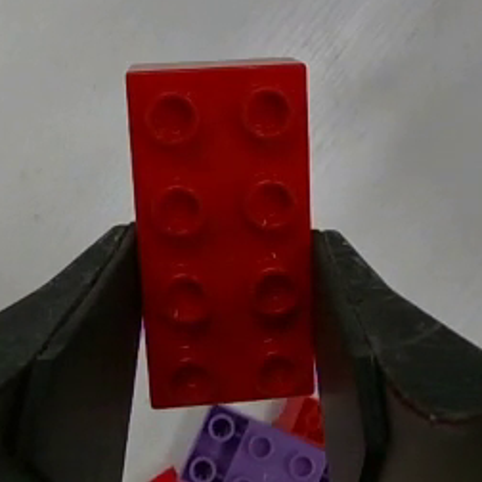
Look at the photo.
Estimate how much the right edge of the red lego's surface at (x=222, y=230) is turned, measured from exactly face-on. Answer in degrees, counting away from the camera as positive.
3
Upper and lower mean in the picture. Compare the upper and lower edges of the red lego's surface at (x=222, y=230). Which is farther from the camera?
the lower edge
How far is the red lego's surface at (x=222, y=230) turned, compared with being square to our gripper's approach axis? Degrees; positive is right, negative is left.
7
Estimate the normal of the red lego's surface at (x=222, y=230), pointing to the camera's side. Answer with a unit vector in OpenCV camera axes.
(0.07, 0.24, -0.97)
